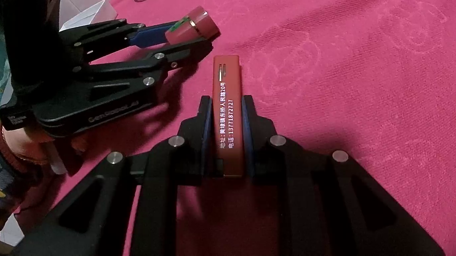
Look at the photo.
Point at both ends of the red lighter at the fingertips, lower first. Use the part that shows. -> (233, 178) and (223, 55)
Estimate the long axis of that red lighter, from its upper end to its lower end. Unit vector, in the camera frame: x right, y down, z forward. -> x=0.08, y=0.95, z=-0.30
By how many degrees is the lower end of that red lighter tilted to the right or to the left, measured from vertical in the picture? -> right by 5°
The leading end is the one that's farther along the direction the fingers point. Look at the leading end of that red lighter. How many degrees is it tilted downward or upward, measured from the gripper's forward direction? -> up by 35°
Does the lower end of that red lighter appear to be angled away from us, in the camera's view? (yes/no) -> no
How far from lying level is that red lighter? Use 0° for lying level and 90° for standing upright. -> 1°
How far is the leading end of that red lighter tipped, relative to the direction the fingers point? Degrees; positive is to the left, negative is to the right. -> 5
